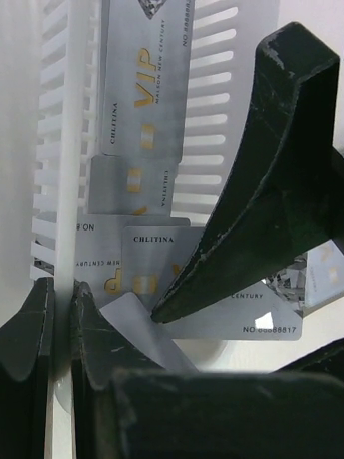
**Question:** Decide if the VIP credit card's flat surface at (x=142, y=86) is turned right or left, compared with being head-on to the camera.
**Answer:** right

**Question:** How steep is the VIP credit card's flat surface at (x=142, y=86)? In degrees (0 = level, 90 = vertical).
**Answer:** 8°

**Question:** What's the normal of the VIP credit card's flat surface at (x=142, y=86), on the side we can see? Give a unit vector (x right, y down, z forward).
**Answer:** x=0.57, y=0.05, z=-0.82

